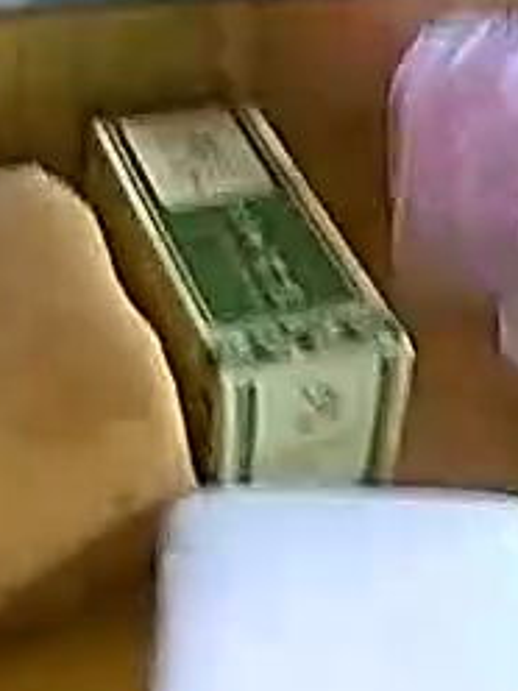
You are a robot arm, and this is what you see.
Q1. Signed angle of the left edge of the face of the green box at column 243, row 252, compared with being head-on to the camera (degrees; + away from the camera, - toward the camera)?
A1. -8

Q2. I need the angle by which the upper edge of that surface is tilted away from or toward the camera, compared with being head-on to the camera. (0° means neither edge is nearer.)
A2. Away from the camera by 52 degrees

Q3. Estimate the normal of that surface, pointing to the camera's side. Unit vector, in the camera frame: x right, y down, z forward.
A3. [0.09, -0.75, -0.65]

